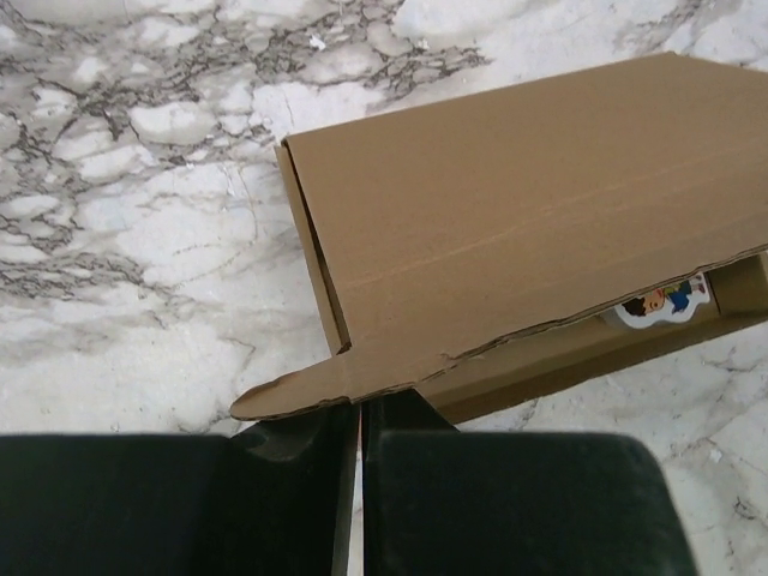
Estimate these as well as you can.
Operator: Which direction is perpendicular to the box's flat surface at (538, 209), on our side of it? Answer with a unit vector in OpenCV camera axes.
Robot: x=-0.14, y=-0.71, z=-0.68
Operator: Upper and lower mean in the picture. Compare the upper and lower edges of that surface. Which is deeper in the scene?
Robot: upper
